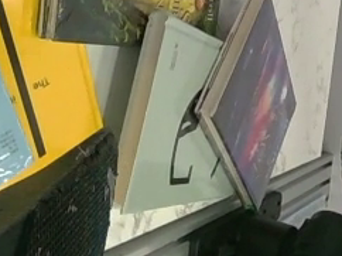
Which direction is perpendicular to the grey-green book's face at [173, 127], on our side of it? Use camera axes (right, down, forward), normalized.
[0.85, 0.23, -0.47]
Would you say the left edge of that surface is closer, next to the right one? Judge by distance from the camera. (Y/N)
Y
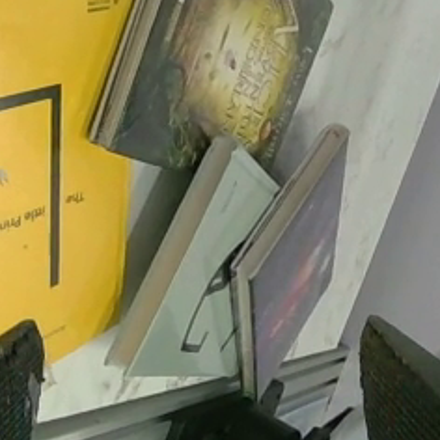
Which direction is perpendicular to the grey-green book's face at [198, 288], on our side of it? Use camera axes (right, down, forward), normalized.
[0.84, 0.39, -0.37]
